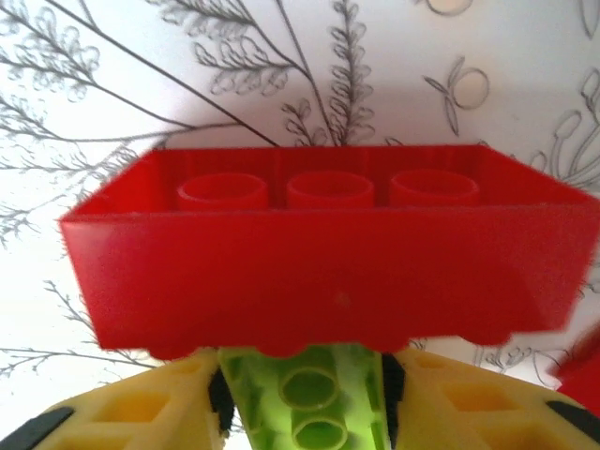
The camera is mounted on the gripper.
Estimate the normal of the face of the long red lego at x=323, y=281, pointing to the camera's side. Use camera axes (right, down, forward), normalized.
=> x=0.05, y=0.39, z=-0.92
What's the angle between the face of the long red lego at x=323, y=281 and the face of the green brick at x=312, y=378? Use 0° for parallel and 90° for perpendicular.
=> 4°
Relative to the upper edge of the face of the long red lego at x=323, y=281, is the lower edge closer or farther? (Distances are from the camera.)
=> farther
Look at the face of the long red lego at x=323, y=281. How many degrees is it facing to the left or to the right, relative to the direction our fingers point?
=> 3° right
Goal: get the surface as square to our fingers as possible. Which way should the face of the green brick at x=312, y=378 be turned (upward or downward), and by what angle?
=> turn it 1° up
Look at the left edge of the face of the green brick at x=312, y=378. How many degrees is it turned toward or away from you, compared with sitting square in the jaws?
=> 0°
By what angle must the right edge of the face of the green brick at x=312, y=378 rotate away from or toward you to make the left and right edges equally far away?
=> turn it 3° toward me
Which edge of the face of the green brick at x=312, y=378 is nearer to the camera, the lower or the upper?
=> upper
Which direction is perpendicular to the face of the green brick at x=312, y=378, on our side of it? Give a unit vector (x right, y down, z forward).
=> x=0.01, y=0.44, z=-0.90
